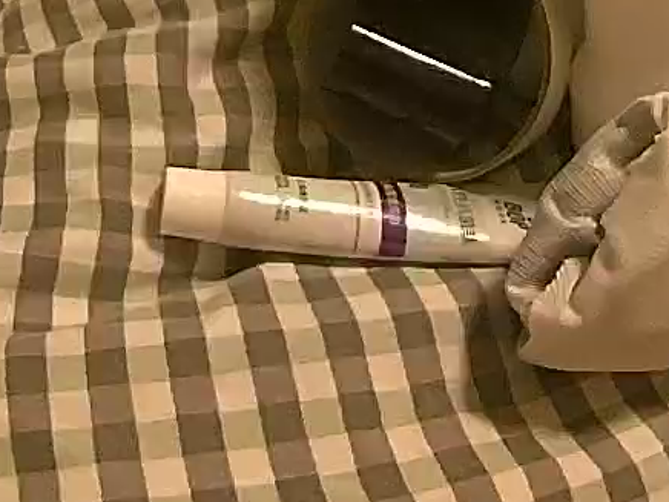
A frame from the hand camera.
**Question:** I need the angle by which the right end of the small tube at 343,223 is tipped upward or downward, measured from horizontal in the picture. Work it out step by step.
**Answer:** Ends: right 530,230; left 157,200
Result: downward by 4 deg

